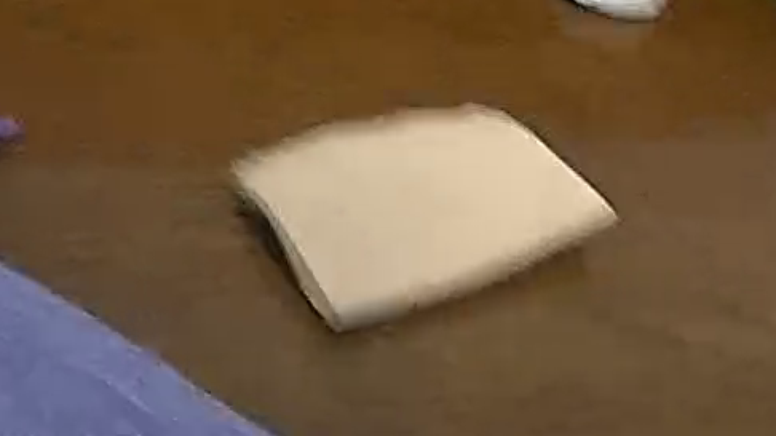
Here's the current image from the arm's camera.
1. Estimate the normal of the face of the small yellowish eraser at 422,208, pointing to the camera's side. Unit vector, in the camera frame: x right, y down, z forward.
(0.16, -0.71, -0.69)
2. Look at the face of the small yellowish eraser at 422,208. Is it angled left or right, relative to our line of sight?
right
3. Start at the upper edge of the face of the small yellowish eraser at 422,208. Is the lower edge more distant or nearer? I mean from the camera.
nearer
